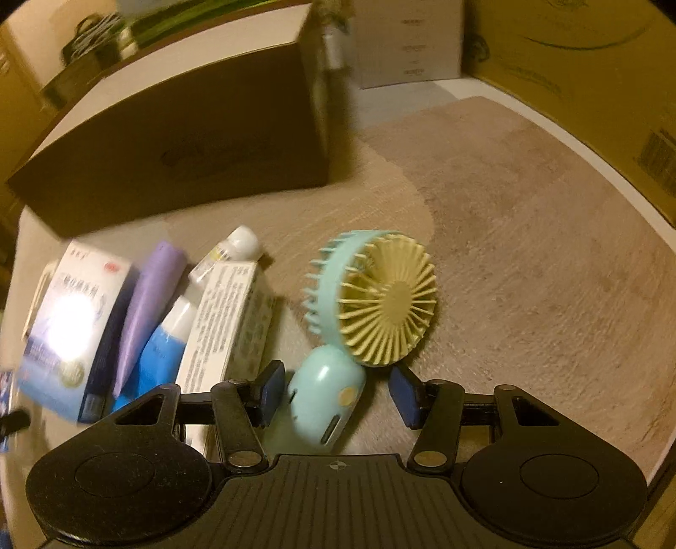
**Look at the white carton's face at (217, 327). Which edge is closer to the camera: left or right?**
right

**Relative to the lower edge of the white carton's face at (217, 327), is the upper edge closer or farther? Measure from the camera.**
farther

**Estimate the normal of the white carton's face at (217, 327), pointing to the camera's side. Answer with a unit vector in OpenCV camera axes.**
[-0.12, -0.50, -0.85]

